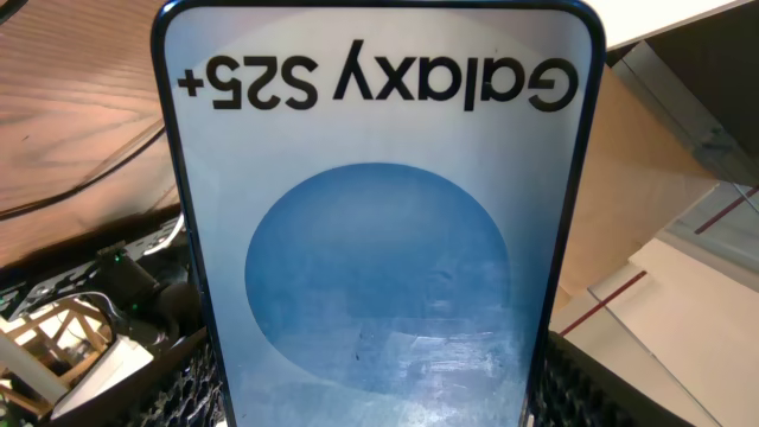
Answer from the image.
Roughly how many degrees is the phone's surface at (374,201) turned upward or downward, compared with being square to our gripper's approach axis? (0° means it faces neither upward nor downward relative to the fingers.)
4 deg upward

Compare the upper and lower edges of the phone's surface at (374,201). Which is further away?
the lower edge

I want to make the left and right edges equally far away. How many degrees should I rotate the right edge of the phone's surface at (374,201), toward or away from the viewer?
turn it 1 deg away from the viewer

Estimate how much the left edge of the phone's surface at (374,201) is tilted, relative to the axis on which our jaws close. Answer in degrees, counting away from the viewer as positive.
0

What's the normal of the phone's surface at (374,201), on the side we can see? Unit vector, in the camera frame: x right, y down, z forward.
x=0.00, y=0.37, z=-0.93

